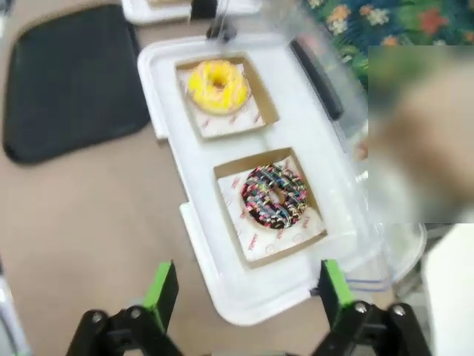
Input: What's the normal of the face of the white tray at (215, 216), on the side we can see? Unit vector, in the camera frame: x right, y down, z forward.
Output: (0.25, -0.30, -0.92)
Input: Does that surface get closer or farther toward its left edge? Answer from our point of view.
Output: Closer.
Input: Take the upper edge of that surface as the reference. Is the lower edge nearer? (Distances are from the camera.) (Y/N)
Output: Y
